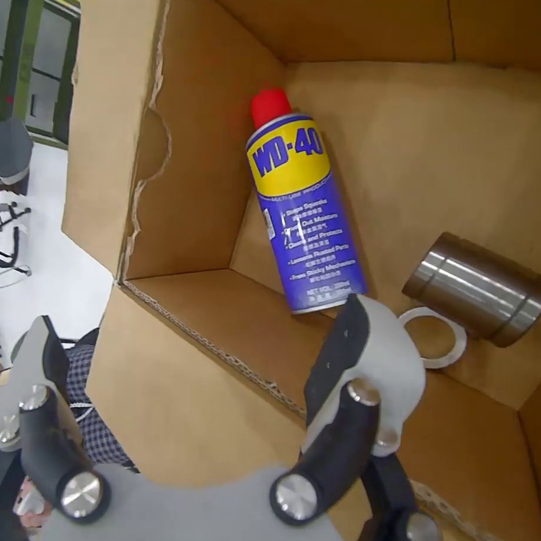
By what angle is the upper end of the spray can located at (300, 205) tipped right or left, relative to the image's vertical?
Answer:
15° left
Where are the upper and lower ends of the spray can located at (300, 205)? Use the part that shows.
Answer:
(268, 88) and (325, 308)
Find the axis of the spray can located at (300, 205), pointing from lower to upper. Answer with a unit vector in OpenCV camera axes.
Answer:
x=-0.25, y=-0.97, z=0.01
